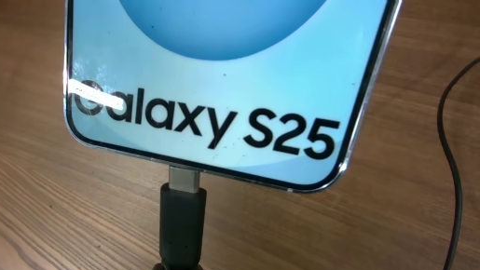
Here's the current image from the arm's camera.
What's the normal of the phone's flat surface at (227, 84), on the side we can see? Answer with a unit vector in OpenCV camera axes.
(-0.06, 0.09, -0.99)
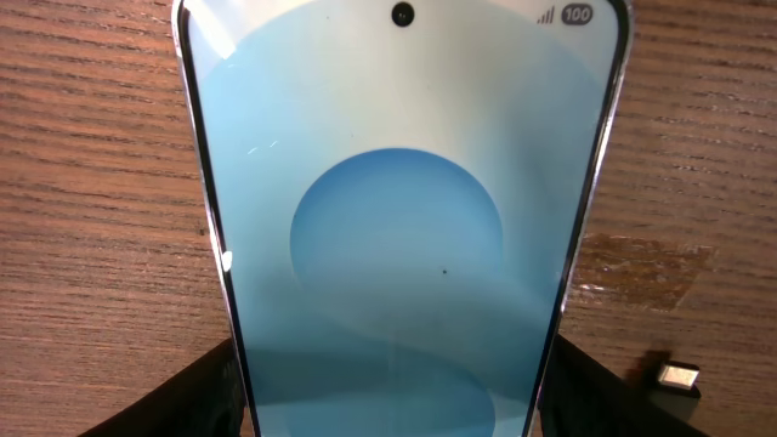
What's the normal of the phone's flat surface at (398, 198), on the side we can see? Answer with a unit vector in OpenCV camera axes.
(0.04, 0.37, -0.93)
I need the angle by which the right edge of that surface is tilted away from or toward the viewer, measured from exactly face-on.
4 degrees away
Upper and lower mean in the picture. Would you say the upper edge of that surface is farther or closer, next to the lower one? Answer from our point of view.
closer
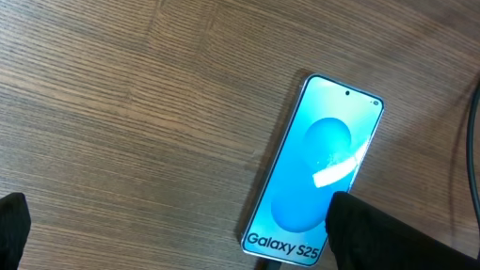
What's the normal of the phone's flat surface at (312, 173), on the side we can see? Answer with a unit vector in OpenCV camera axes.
(0.32, 0.25, -0.91)
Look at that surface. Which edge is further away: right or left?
right
